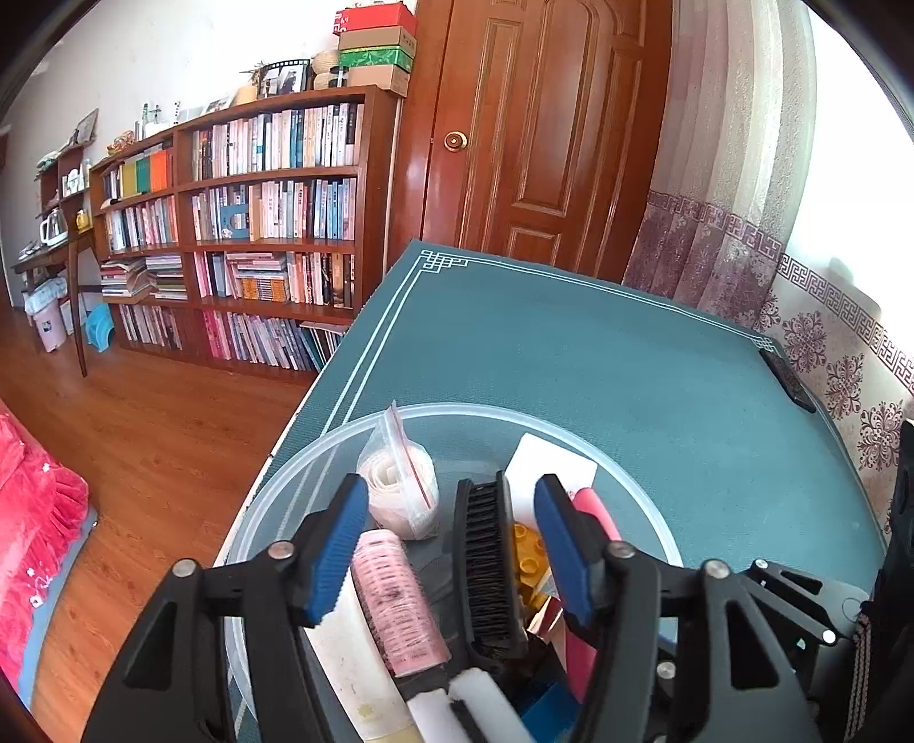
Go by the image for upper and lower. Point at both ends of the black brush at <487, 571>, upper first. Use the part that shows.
<482, 474> and <490, 667>
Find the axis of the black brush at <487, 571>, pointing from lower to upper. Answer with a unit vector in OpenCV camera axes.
[-0.01, -0.66, 0.75]
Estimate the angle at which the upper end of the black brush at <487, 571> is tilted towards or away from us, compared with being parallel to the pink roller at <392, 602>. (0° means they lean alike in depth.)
0°
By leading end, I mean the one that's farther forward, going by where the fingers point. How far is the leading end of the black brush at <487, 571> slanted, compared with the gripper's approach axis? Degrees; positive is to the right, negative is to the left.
0
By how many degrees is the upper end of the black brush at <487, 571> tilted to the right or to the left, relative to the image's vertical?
left by 3°
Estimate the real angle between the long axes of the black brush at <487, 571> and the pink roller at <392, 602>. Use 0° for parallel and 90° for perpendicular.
22°
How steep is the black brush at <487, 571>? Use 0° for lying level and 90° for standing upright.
3°
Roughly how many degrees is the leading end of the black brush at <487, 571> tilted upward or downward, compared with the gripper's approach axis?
up by 29°
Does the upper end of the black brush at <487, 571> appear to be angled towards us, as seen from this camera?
no
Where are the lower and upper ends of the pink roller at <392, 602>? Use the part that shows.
<419, 671> and <369, 530>
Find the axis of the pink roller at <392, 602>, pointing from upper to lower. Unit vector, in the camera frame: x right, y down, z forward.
[0.38, 0.57, -0.73]
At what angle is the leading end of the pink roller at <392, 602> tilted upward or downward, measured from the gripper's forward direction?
up by 25°
